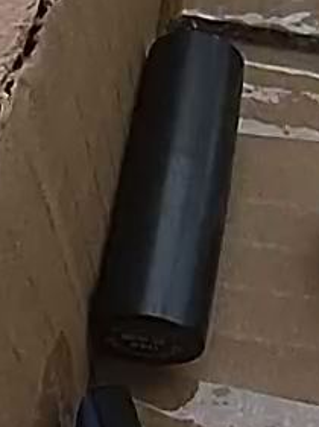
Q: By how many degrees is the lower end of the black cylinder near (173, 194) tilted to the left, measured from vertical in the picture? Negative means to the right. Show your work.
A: Ends: lower (137, 359); upper (204, 27)
Result: 11
